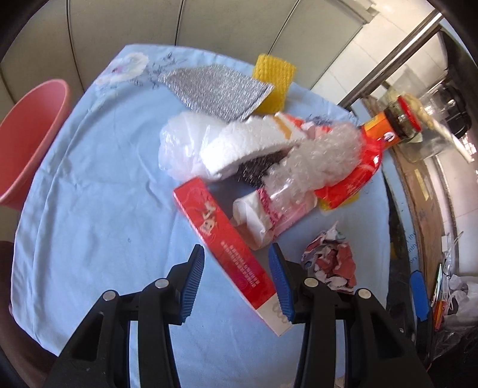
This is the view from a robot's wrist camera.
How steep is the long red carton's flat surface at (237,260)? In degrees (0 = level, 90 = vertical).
6 degrees

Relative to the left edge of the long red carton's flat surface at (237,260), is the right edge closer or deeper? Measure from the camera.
deeper

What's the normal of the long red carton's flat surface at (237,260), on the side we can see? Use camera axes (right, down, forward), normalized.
(0.26, -0.25, -0.93)

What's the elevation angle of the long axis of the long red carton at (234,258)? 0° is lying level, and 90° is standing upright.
2 degrees

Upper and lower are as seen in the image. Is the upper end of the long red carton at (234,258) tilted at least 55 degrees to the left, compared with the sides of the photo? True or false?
false

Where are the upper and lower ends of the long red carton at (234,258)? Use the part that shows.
(186,182) and (287,330)

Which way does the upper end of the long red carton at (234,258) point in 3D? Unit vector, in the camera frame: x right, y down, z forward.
(-0.54, -0.83, 0.08)

